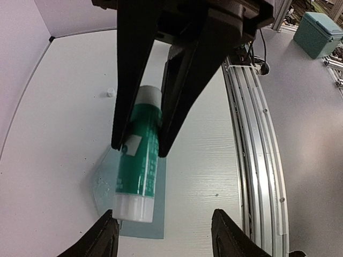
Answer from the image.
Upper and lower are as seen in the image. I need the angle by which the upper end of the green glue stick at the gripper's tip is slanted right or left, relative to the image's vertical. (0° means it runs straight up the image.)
Right by 8°
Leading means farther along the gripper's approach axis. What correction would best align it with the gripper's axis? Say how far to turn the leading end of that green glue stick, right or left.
Turn it left by 5°
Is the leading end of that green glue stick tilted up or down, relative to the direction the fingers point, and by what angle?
Up by 37°
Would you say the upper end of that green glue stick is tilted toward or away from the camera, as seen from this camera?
Away
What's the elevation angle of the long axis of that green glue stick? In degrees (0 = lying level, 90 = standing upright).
2°
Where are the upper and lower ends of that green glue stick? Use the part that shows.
column 150, row 85 and column 132, row 221
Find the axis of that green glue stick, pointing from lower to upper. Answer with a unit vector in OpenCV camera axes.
[0.06, -0.89, 0.46]
